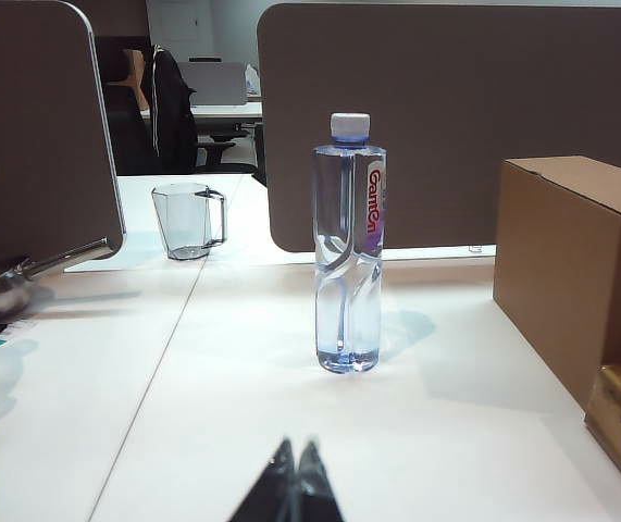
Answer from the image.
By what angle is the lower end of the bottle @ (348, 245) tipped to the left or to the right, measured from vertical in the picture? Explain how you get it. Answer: Ends: lower (347, 373); upper (349, 114)
Result: 0 degrees.
